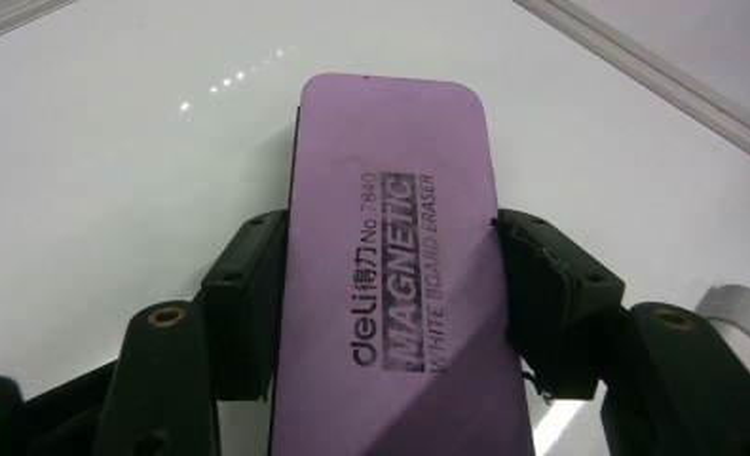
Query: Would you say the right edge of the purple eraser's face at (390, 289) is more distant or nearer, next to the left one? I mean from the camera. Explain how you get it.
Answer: Normal (right, down, forward): x=0.13, y=-0.40, z=-0.91
Result: More distant.
